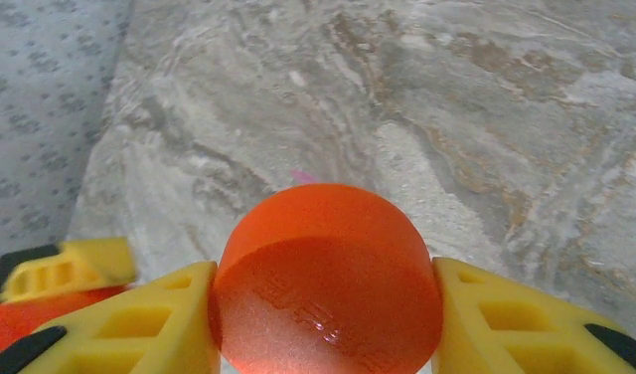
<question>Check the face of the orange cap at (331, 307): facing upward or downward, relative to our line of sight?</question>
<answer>down</answer>
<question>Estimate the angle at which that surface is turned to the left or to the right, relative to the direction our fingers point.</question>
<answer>left by 2°</answer>
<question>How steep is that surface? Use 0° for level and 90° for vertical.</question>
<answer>43°</answer>
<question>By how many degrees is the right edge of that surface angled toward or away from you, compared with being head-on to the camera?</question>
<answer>toward by 1°</answer>
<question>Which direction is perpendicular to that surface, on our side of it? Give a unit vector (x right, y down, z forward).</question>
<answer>[-0.04, 0.45, -0.89]</answer>
